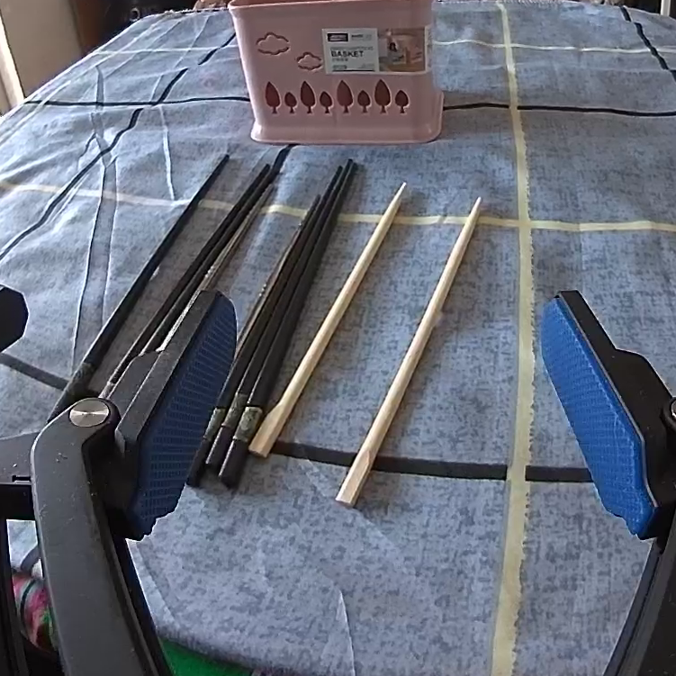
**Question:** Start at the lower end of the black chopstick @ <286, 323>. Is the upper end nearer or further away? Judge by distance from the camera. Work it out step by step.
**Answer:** Ends: upper <351, 161>; lower <223, 484>
Axis, lower to upper (right, down, forward): (0.23, -0.76, 0.60)
Result: further away

